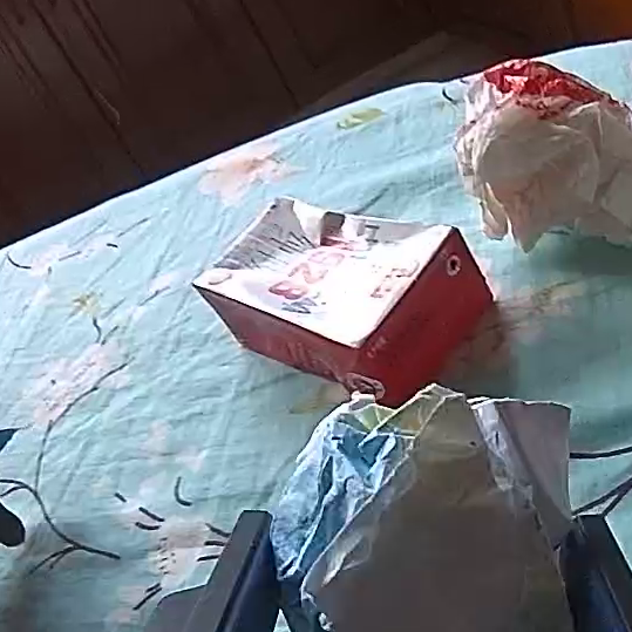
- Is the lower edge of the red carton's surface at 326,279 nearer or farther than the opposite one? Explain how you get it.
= Normal (right, down, forward): (-0.47, -0.67, -0.57)
Result: nearer
